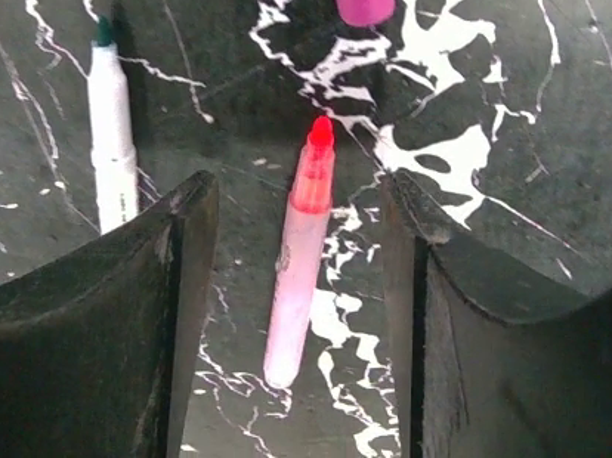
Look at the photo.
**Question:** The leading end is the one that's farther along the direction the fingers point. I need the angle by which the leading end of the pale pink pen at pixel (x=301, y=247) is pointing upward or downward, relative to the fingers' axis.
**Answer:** 72 degrees up.

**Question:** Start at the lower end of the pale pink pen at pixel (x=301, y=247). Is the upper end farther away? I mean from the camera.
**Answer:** No.

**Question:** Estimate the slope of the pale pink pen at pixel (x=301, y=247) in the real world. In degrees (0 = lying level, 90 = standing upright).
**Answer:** 5 degrees.

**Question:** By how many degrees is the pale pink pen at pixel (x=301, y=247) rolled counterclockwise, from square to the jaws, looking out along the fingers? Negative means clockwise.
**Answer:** -9

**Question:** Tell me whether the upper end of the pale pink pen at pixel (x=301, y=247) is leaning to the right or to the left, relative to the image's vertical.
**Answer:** Right.

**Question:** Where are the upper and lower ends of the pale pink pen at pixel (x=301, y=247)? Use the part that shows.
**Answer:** (x=324, y=116) and (x=277, y=388)

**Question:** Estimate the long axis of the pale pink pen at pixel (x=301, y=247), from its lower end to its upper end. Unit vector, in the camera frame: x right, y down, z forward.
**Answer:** (0.13, -0.73, -0.67)

